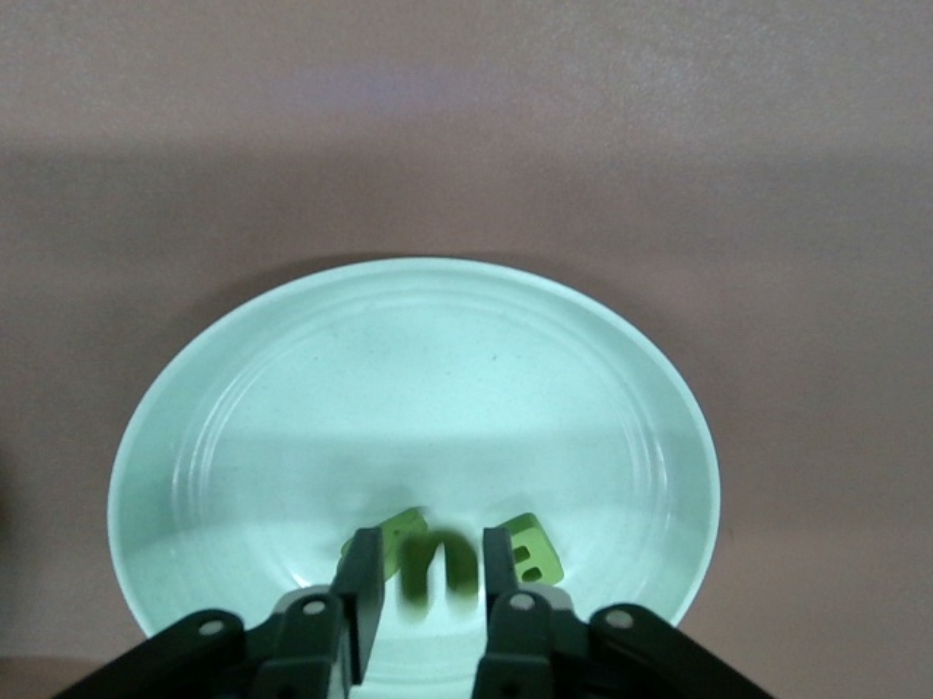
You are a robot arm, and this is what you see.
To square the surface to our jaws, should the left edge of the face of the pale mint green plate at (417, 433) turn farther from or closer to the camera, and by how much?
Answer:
turn it farther from the camera by 4°
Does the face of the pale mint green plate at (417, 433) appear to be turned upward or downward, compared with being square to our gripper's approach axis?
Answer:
downward
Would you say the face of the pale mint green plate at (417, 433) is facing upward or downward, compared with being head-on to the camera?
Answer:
downward
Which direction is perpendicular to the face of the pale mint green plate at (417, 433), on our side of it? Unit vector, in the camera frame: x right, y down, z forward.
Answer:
(0.08, 0.36, -0.93)
